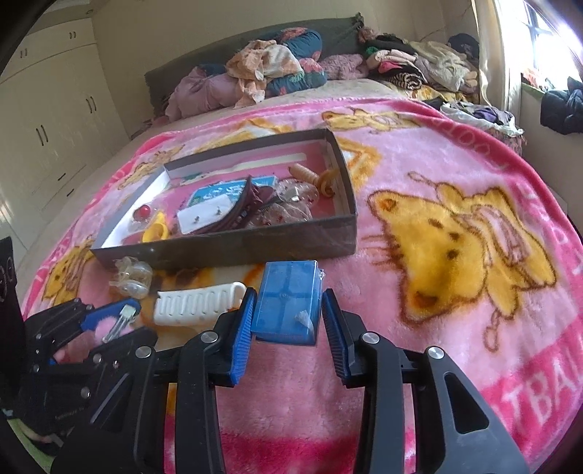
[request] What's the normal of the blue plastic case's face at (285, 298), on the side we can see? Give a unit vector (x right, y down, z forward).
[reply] [-0.22, -0.60, -0.77]
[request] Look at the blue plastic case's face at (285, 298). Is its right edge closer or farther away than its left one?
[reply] Closer.
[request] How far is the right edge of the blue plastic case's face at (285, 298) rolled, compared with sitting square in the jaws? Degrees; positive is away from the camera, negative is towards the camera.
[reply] -14
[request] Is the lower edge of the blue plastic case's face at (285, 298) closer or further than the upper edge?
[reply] Closer.
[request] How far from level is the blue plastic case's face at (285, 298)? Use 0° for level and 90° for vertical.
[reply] 9 degrees.
